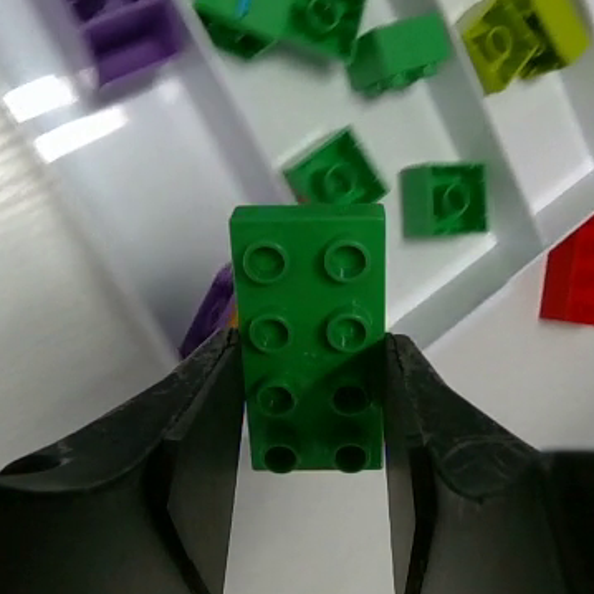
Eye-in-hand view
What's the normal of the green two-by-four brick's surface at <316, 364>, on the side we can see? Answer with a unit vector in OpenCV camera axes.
[-0.03, 0.38, -0.92]
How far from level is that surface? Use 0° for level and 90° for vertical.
30°
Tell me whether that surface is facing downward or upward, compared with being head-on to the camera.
downward
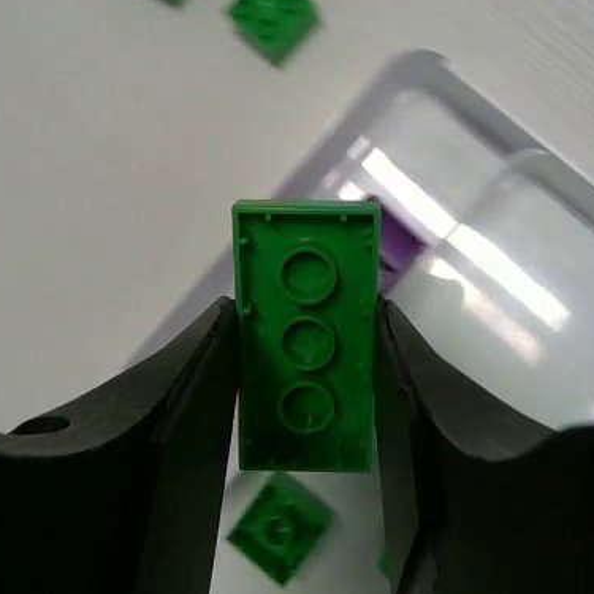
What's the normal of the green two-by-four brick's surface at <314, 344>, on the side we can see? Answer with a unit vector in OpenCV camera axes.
[0.03, 0.21, -0.98]
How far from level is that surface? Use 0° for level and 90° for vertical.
20°
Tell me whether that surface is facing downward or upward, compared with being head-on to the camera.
downward
